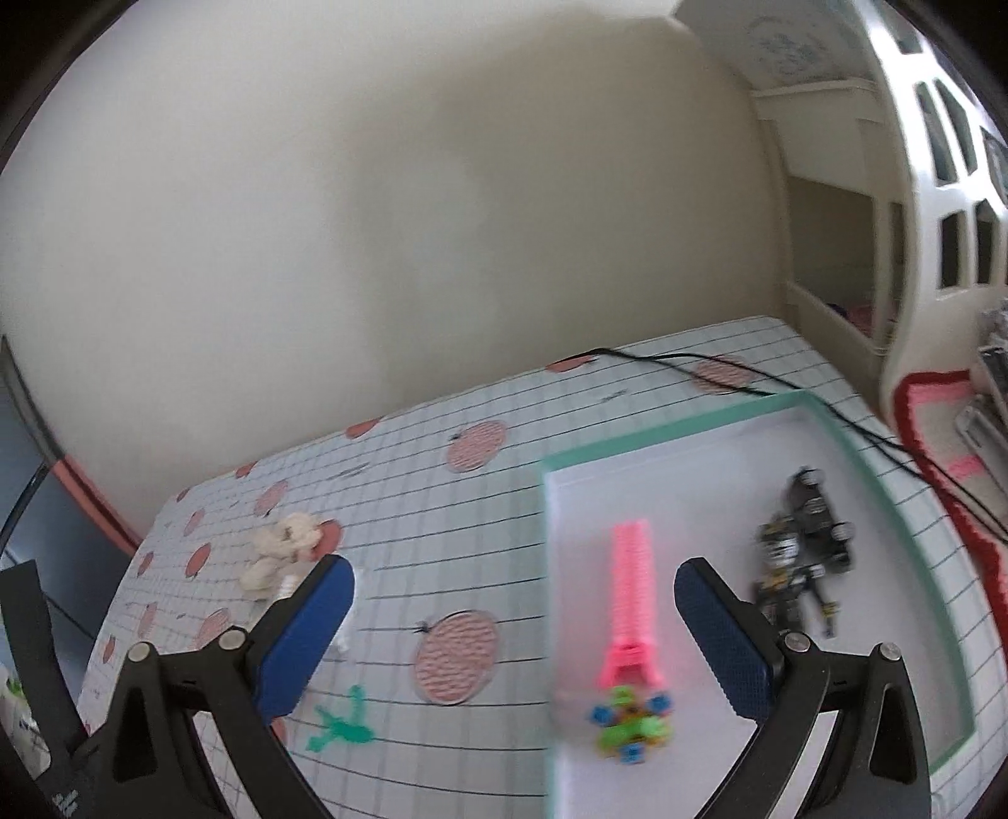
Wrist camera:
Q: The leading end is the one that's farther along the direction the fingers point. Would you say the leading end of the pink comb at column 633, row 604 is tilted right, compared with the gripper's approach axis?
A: yes
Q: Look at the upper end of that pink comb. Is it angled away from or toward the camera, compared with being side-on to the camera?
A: away from the camera
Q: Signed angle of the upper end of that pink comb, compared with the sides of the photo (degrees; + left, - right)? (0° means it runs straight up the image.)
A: 0
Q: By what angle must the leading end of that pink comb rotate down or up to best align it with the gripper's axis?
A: turn it down by 28 degrees
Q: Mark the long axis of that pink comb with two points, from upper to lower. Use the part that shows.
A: column 631, row 520 and column 630, row 688
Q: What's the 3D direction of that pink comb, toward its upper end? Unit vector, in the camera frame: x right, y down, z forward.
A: [0.18, -0.61, 0.78]
